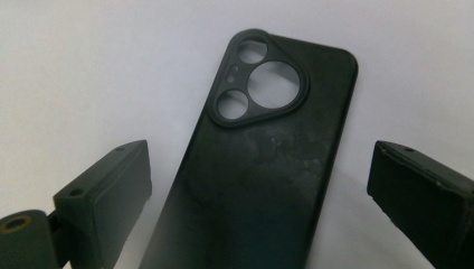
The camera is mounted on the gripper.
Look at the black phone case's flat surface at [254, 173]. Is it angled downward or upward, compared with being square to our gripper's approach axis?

up

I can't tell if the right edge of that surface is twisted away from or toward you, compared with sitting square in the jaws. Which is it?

toward

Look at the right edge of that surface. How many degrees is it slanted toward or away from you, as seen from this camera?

toward by 5 deg

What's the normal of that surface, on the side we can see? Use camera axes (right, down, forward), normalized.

(-0.15, -0.24, -0.96)

